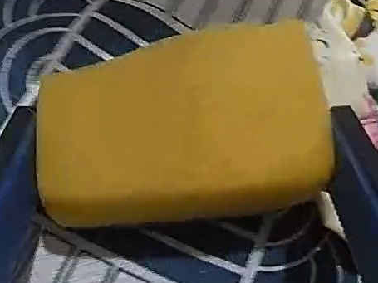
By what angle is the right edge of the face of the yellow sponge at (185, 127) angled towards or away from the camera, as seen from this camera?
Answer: 0 deg
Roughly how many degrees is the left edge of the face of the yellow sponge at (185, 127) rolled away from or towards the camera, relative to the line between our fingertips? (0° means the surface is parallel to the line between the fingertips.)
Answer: 0 deg
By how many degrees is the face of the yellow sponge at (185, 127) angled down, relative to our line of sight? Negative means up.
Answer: -16
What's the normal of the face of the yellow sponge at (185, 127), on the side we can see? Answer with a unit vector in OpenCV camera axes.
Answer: x=0.01, y=-0.25, z=-0.97
